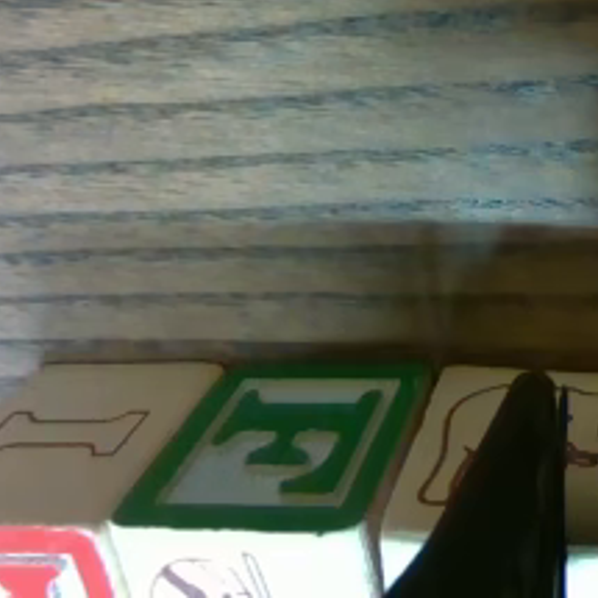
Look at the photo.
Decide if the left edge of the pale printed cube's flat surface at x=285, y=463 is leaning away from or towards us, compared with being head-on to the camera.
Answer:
away
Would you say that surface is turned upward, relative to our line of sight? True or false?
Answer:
true
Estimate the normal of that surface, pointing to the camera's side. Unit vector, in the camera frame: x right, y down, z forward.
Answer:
x=-0.20, y=-0.87, z=-0.46
